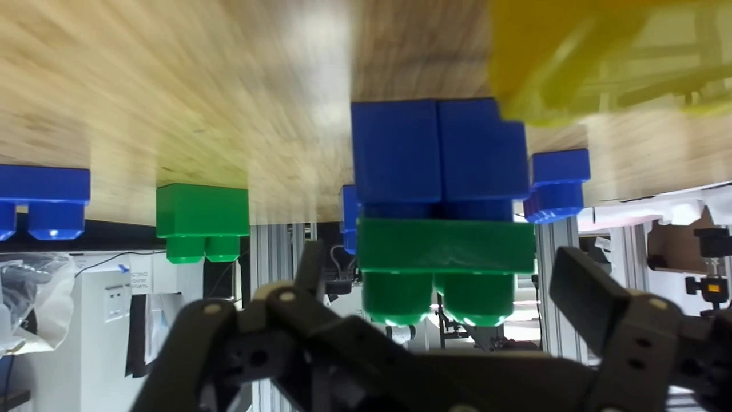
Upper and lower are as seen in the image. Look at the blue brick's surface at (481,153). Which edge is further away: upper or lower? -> upper
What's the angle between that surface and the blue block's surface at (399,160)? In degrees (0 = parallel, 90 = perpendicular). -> 2 degrees
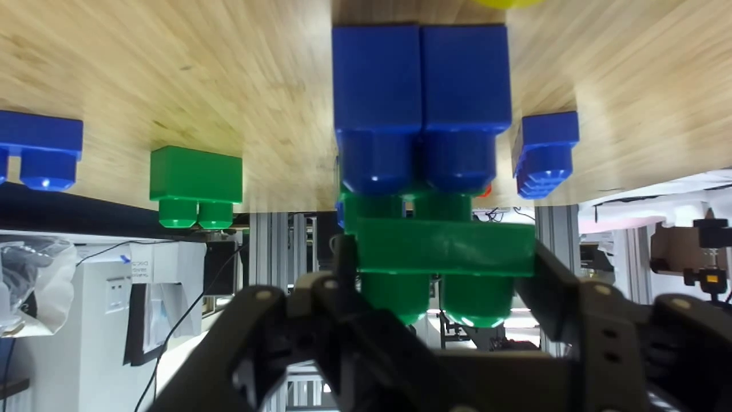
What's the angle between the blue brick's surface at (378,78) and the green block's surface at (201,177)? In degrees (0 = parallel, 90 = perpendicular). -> 48 degrees
